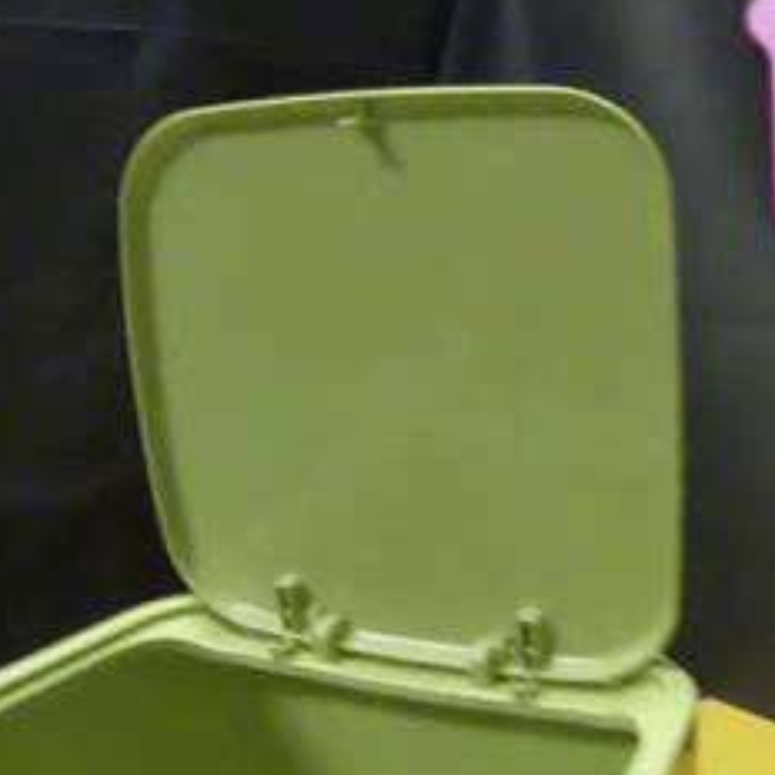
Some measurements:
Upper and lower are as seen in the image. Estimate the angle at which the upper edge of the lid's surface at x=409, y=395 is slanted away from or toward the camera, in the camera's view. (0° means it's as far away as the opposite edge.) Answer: Toward by 14 deg.
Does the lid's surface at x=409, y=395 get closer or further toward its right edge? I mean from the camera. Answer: Closer.
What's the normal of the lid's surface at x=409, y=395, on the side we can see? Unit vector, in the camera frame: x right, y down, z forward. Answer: x=-0.51, y=0.21, z=-0.83
